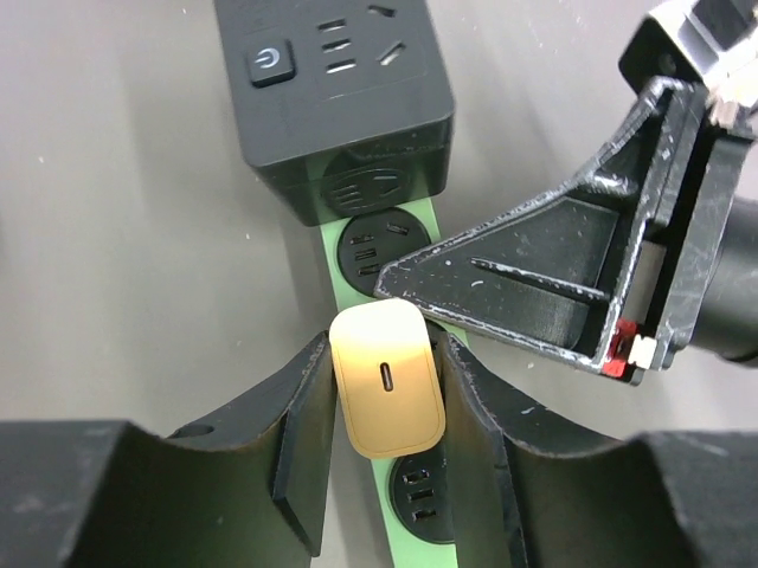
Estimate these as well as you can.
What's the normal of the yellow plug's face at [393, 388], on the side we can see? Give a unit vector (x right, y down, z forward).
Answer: (-0.02, -0.14, -0.99)
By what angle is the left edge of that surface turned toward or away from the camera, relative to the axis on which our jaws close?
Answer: 1 degree toward the camera
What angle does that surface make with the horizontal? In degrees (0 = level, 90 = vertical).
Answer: 24 degrees
